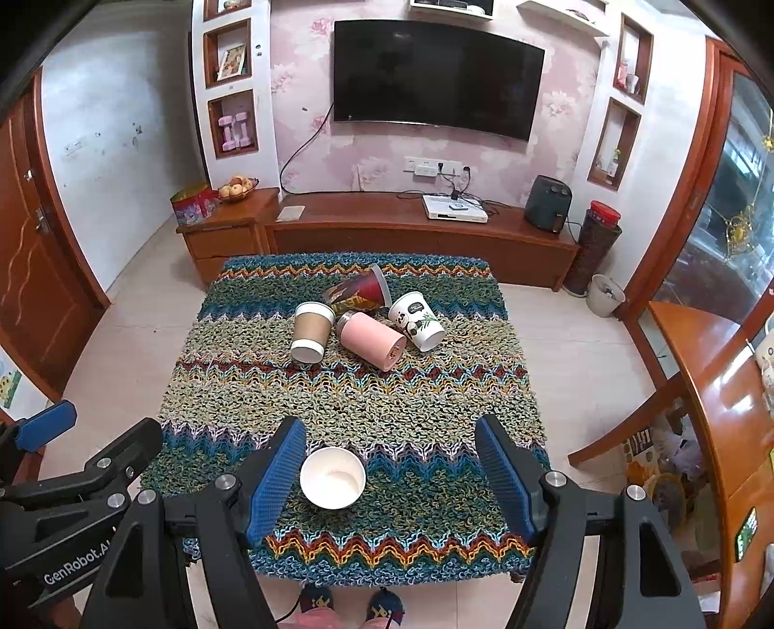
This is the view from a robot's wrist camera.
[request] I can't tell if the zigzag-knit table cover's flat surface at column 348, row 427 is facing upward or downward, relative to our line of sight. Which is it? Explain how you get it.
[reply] Normal (right, down, forward): (0.03, -0.69, -0.72)
Result: Upward.
